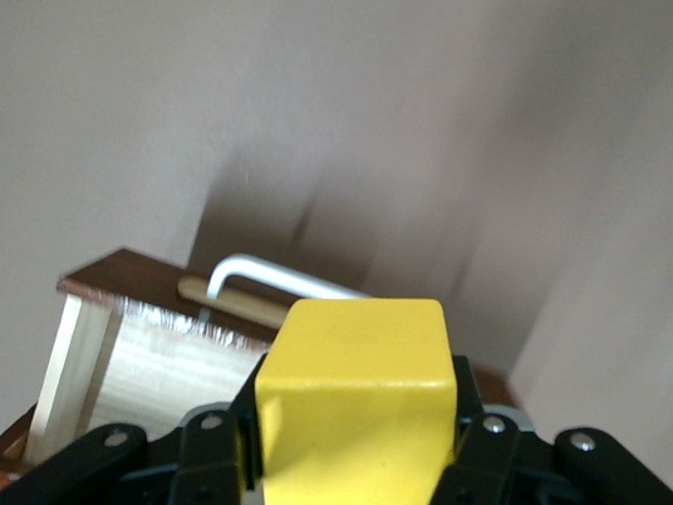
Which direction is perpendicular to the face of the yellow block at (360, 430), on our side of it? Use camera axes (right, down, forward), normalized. [-0.09, 0.30, -0.95]
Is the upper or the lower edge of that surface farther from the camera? Lower.
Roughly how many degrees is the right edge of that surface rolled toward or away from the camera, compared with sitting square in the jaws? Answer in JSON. {"direction": "away", "degrees": 2}
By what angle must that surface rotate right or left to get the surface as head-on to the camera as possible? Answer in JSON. {"turn": "right", "degrees": 2}
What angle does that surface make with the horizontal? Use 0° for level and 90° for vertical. 2°.
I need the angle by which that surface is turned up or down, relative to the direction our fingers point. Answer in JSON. {"direction": "down", "degrees": 6}
